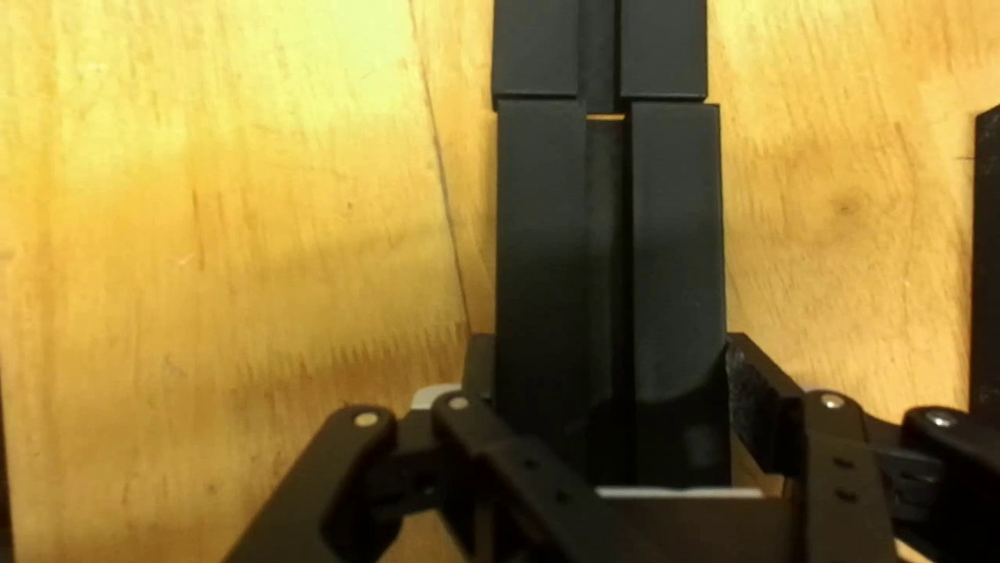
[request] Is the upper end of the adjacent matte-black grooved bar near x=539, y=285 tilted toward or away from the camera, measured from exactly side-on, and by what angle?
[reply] away from the camera by 8 degrees
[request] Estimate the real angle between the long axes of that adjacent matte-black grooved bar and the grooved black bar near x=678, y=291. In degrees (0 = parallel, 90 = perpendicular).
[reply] 1 degree
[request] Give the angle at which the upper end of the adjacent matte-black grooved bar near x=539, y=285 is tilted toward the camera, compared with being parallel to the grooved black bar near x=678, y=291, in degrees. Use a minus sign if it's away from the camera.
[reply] 0
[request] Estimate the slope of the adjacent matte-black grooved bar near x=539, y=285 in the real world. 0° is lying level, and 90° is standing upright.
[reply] 0 degrees
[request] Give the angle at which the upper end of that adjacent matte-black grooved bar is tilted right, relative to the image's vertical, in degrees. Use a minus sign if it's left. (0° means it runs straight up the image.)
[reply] -2
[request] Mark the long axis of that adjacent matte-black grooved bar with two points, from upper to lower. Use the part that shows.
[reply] x=534, y=97 and x=544, y=473
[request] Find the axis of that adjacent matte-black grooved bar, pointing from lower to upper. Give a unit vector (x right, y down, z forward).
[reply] (-0.02, -0.99, 0.13)
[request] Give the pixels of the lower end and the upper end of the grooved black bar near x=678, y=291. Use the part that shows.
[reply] x=687, y=486 and x=669, y=98
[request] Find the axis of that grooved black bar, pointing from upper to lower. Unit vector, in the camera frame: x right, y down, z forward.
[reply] (0.01, 0.99, -0.13)
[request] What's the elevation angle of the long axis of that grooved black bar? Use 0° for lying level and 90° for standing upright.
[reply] 0 degrees
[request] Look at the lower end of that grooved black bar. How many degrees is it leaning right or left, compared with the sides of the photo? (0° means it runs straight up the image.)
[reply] right by 3 degrees
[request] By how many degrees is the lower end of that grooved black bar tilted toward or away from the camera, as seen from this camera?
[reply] toward the camera by 7 degrees
